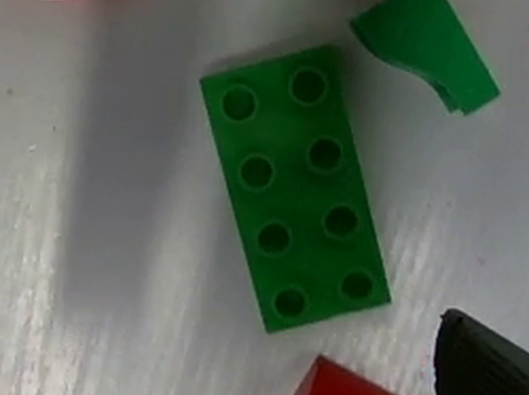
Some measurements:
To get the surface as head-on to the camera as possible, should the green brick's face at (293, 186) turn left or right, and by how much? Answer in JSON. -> {"turn": "left", "degrees": 3}
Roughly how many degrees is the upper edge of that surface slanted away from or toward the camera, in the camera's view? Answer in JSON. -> {"direction": "toward", "degrees": 5}
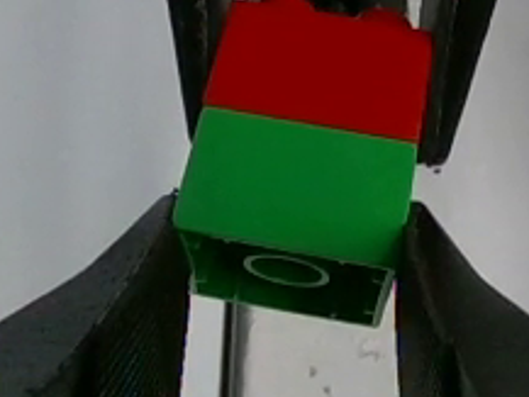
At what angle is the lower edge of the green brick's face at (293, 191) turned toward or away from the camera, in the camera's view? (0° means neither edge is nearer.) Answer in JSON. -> {"direction": "toward", "degrees": 18}
